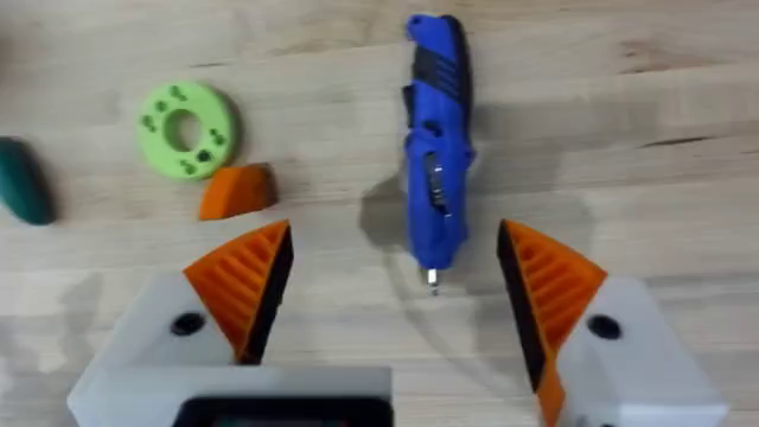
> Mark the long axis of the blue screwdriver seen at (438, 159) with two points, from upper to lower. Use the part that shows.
(445, 14) and (432, 294)
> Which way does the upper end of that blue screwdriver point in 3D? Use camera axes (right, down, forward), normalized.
[0.04, -1.00, -0.07]
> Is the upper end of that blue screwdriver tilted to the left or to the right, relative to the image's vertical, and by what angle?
3° to the right.
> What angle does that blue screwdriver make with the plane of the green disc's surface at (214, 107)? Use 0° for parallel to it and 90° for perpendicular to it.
3°.
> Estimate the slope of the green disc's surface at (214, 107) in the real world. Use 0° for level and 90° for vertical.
0°.
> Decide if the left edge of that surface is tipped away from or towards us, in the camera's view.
Away from us.
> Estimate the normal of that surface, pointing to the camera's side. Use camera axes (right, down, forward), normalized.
[-0.13, 0.12, -0.99]
